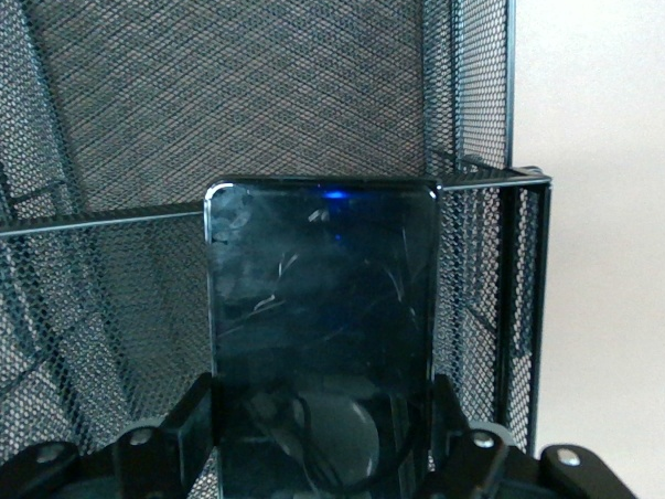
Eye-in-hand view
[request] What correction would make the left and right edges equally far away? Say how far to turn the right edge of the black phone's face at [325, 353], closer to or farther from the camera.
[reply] Turn it farther from the camera by 5 degrees.
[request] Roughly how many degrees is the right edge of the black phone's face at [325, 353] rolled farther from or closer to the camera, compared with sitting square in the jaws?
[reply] Closer by 1 degree.
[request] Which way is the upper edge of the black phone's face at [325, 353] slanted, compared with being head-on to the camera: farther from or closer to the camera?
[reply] Closer.
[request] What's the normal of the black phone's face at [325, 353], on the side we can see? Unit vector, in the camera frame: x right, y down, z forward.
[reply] [-0.06, 0.15, -0.99]
